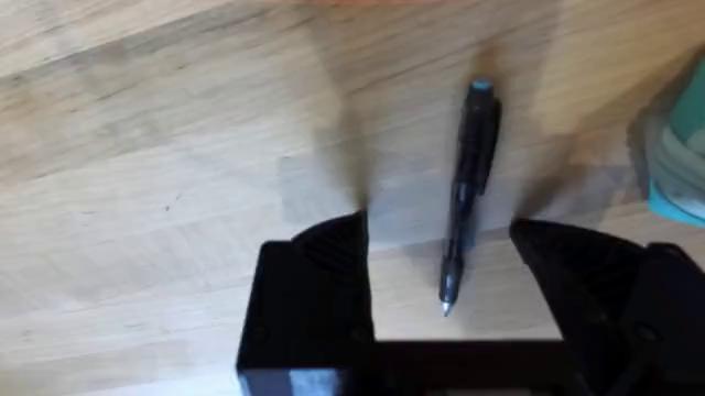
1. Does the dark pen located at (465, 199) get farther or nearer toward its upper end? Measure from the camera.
nearer
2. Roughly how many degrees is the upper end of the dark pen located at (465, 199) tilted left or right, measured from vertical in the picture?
11 degrees right
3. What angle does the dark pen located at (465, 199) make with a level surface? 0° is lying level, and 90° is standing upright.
2 degrees
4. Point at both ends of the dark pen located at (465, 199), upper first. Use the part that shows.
(489, 80) and (442, 314)
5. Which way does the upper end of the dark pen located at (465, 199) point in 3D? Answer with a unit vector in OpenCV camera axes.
(-0.01, -0.81, -0.59)
